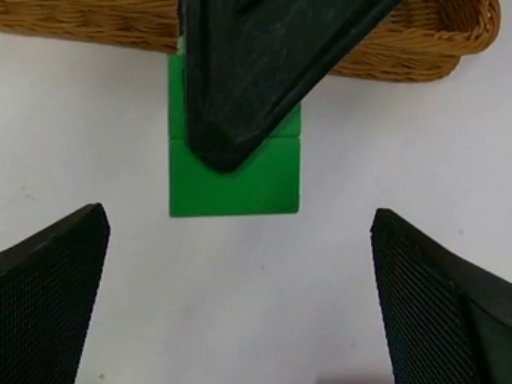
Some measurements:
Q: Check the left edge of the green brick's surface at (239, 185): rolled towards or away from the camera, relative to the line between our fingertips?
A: Towards
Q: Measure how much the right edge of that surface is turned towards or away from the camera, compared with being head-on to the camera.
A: Away by 8°
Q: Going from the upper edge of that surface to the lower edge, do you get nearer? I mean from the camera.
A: No
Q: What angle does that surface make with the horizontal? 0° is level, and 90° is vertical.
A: 34°
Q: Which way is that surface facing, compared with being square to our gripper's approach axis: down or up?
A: Up
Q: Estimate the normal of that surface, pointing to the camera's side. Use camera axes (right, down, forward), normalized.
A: [0.16, 0.25, -0.95]
